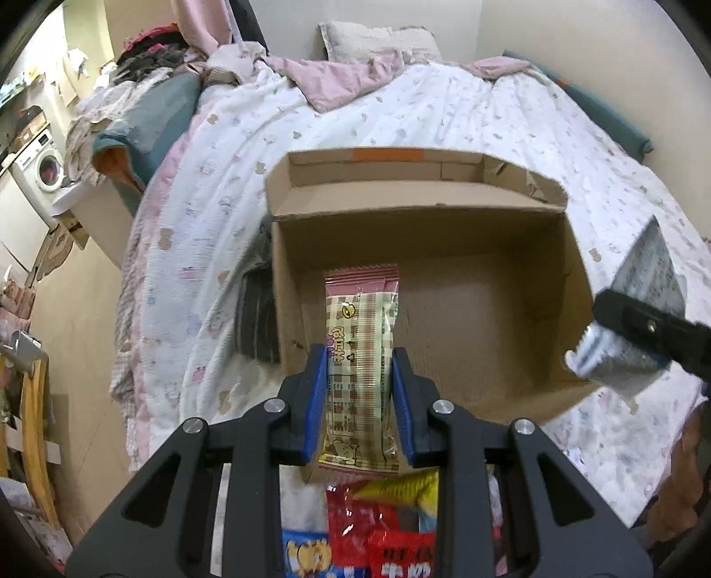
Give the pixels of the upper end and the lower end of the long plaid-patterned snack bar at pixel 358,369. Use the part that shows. 359,264 and 357,473
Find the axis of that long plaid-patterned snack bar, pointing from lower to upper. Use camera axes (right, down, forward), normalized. (0.01, -0.92, 0.40)
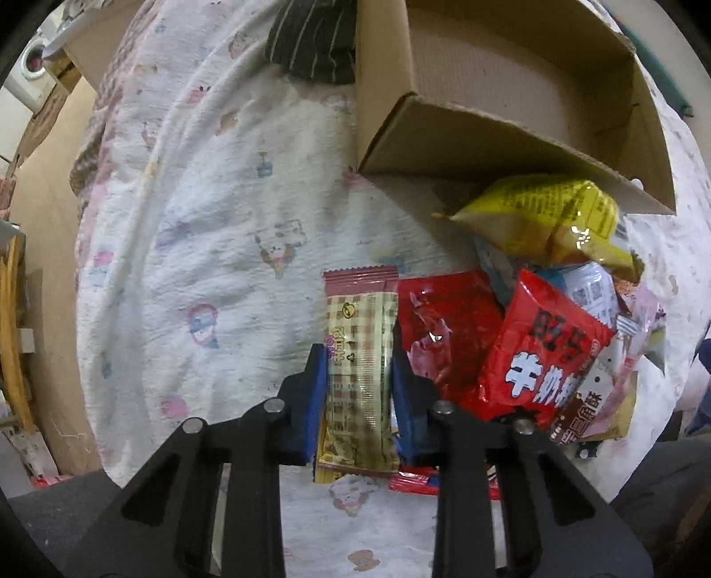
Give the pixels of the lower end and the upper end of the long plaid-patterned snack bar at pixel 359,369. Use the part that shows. 354,471 and 362,265
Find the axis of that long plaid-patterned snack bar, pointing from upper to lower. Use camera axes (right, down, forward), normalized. (-0.04, 0.95, -0.30)
